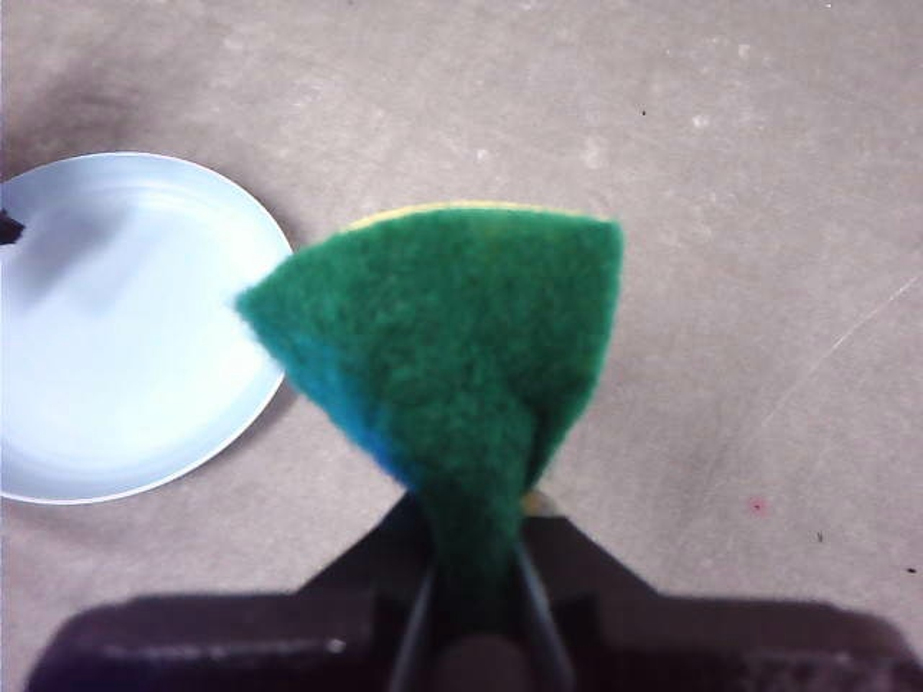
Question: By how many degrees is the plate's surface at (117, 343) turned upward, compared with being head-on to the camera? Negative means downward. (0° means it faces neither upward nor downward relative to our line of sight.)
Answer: 23

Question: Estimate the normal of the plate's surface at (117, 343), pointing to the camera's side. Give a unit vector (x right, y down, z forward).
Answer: x=0.10, y=-0.36, z=-0.93

